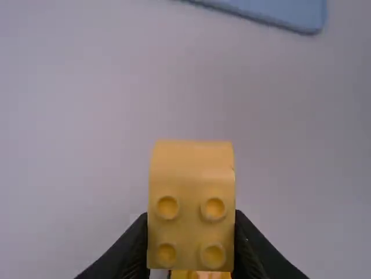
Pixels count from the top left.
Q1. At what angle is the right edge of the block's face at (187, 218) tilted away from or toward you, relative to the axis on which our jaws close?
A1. 4 degrees toward

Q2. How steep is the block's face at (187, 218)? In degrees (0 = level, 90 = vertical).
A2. 24 degrees

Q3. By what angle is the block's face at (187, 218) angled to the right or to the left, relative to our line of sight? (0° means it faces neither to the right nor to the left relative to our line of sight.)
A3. 5 degrees left

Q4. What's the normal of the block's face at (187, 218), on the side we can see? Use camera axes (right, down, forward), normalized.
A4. (-0.09, -0.04, -1.00)

